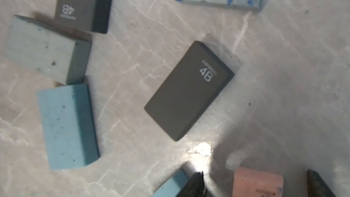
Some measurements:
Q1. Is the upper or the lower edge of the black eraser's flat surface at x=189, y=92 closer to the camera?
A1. Upper.

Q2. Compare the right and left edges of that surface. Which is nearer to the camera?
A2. Right.

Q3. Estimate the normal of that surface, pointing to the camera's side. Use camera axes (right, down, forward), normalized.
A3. [-0.52, 0.16, -0.84]

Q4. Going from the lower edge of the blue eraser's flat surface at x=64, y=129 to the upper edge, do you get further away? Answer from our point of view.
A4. Nope.

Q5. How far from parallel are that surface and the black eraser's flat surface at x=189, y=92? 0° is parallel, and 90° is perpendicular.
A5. 2°.

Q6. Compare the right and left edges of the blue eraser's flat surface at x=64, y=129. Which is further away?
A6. Left.

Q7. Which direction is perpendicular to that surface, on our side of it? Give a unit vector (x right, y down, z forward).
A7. [-0.50, 0.15, -0.85]

